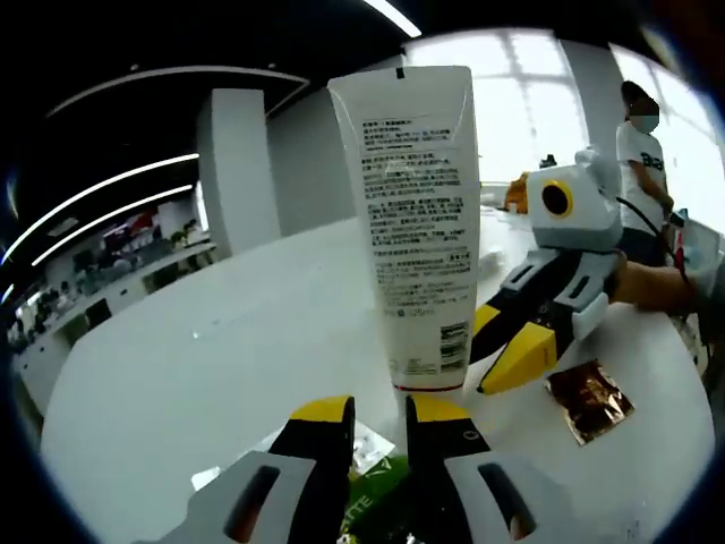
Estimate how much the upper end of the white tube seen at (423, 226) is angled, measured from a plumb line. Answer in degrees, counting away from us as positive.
-2
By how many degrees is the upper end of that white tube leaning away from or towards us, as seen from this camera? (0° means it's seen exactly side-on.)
towards us by 19°
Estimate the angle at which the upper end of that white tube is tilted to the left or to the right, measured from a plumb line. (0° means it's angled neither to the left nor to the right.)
to the left by 4°
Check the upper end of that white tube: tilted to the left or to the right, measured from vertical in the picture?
to the left
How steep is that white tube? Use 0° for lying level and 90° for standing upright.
86°
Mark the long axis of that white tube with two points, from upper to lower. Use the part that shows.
(387, 65) and (439, 393)
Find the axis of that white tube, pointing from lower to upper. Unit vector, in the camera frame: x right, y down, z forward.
[-0.22, -0.92, -0.33]
